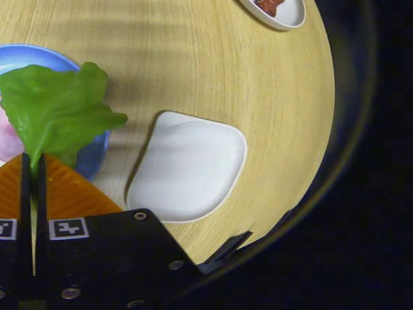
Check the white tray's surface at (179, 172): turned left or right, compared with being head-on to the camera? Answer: right
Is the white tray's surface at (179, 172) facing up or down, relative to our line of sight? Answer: down
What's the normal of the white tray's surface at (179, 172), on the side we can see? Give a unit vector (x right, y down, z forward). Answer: [0.46, 0.10, -0.88]
